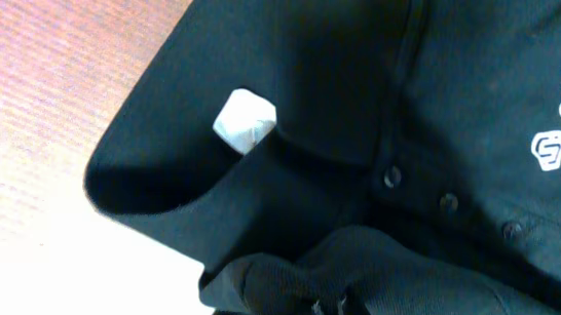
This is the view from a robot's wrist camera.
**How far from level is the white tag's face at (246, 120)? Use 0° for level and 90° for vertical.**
2 degrees

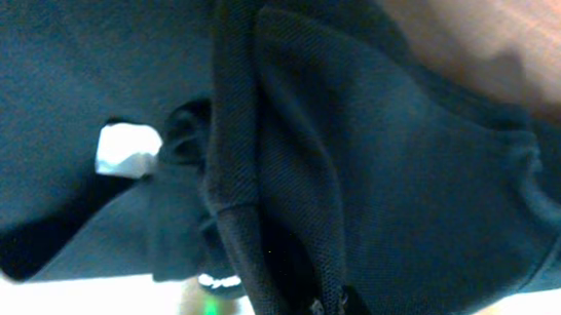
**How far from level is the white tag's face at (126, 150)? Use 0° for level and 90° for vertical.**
4 degrees

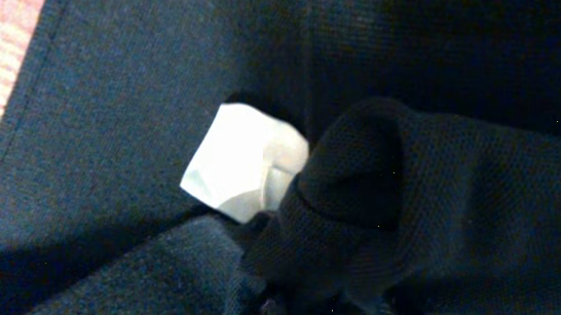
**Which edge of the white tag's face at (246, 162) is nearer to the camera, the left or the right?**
the right edge

